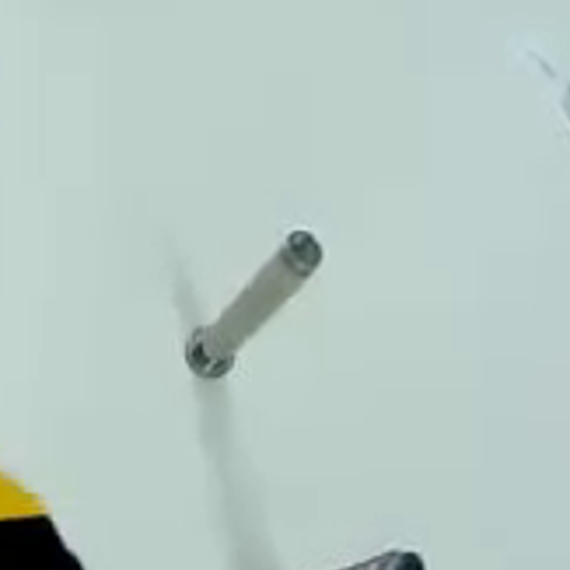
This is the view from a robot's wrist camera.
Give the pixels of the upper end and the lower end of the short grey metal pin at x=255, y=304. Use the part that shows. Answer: x=314, y=237 and x=193, y=368
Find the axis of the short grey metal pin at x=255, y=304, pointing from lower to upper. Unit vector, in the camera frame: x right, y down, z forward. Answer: (0.49, -0.50, -0.72)
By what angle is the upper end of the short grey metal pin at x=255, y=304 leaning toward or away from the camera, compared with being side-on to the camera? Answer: toward by 49 deg
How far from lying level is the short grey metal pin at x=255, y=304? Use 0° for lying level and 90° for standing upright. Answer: 89 deg
